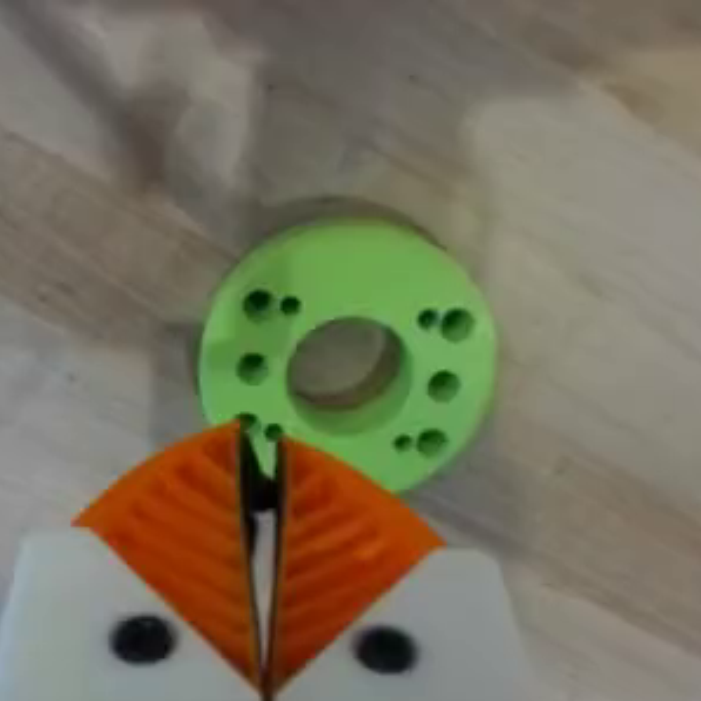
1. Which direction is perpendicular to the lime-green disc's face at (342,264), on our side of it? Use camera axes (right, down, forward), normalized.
[0.14, 0.38, -0.91]
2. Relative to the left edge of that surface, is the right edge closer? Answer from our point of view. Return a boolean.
false
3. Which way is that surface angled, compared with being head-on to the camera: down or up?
down
